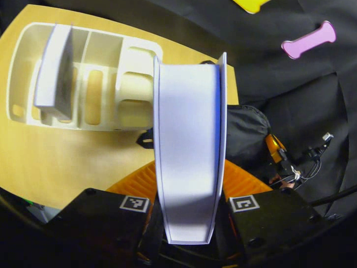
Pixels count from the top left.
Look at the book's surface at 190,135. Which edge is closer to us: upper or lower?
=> Upper.
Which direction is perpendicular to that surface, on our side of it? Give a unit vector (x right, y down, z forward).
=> (-0.02, 0.20, -0.98)
